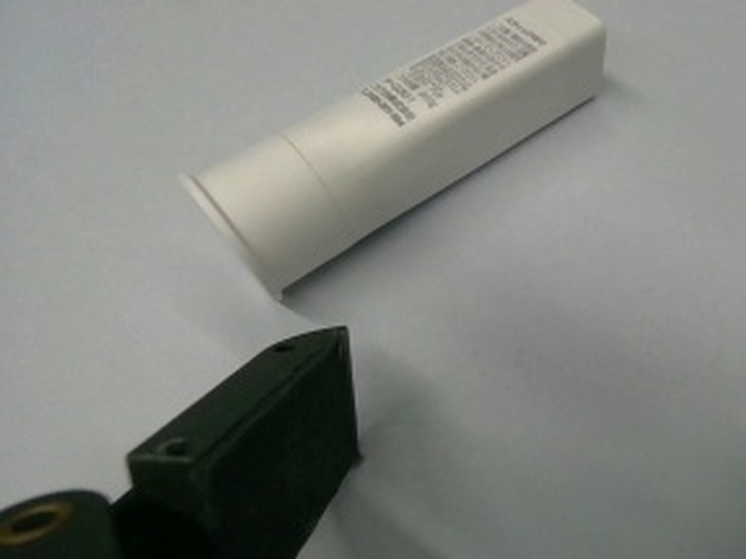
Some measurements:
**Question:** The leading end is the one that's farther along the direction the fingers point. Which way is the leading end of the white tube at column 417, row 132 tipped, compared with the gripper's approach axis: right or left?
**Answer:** Right

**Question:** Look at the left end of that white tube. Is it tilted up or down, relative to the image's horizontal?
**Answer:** Down

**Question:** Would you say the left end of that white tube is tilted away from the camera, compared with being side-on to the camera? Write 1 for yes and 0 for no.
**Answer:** 0

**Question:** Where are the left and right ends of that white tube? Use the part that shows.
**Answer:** column 230, row 243 and column 601, row 25

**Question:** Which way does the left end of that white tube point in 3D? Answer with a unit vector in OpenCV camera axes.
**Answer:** x=-0.81, y=0.57, z=-0.15

